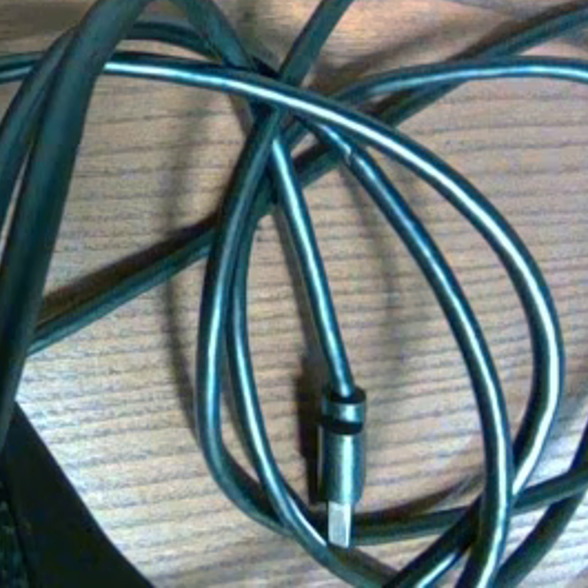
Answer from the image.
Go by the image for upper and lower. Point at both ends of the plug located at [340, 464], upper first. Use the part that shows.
[343, 387] and [338, 546]
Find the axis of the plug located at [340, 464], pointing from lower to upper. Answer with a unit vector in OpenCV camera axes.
[0.04, -0.96, -0.27]
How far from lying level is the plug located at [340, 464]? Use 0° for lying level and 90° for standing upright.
1 degree
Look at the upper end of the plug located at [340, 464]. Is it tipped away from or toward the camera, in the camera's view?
toward
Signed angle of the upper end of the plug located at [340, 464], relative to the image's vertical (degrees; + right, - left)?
2
